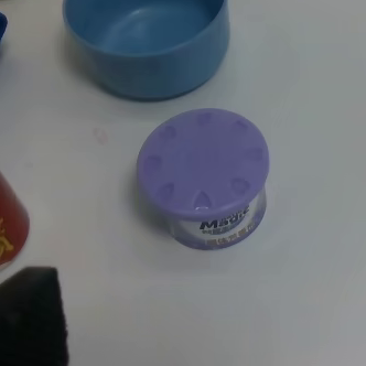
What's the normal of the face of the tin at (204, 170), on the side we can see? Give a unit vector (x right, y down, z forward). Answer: x=-0.13, y=-0.51, z=-0.85
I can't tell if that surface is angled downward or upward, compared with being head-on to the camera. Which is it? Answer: up
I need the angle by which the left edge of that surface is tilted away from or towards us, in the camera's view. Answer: away by 7 degrees
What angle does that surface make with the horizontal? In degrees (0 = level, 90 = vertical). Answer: 5 degrees
